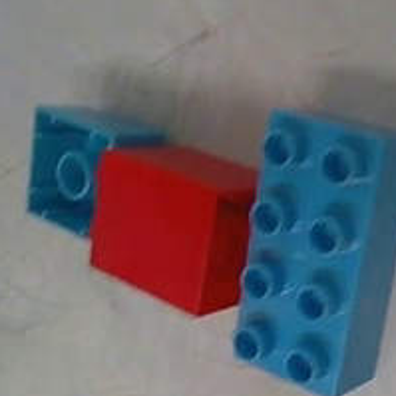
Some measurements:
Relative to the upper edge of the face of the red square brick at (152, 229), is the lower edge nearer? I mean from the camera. no
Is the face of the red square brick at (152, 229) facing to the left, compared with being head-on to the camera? yes
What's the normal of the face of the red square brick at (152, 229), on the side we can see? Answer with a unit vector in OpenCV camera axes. [-0.67, 0.08, -0.74]
